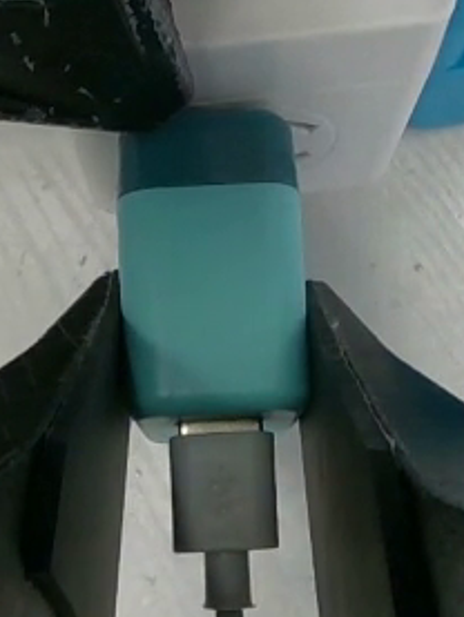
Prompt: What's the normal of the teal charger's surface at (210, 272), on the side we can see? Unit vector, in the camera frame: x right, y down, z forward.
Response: x=0.04, y=-0.17, z=-0.99

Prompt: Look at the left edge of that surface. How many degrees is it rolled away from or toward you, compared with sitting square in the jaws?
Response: 2 deg toward.

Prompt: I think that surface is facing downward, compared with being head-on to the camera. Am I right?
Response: No.

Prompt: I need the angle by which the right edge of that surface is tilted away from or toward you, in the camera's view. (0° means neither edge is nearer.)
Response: 1 deg away.

